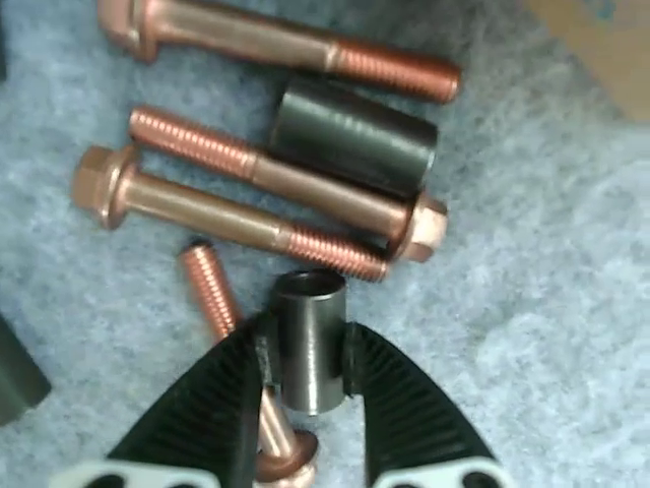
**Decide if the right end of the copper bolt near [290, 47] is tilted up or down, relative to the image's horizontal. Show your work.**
Ends: right [460, 78]; left [98, 12]
Result: Down

